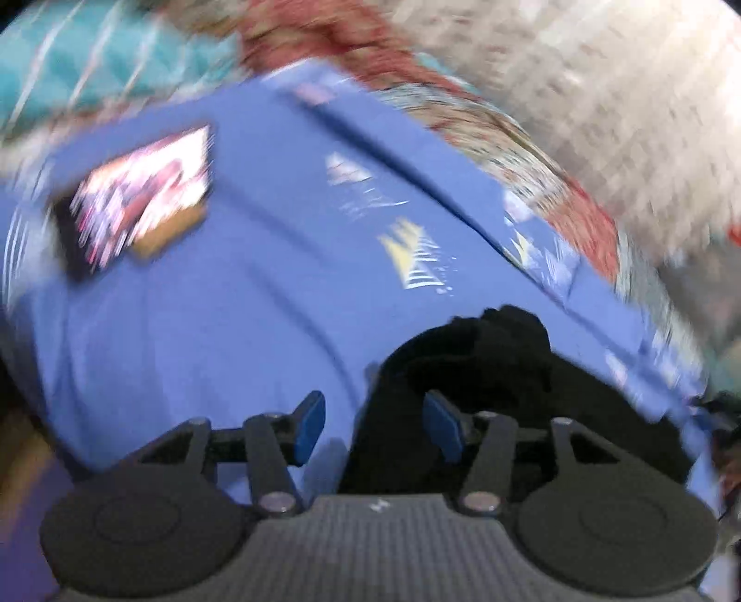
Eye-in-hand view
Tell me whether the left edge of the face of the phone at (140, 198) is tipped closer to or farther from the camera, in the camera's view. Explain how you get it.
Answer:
Normal (right, down, forward): x=0.91, y=0.37, z=-0.15
Result: closer
